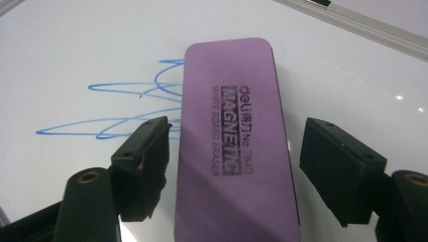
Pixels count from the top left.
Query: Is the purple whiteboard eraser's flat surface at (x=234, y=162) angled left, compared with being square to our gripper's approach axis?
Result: Yes.
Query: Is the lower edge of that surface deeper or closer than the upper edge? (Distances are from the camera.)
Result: Closer.
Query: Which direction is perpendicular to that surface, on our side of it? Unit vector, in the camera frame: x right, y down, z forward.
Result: [-0.13, -0.40, -0.91]
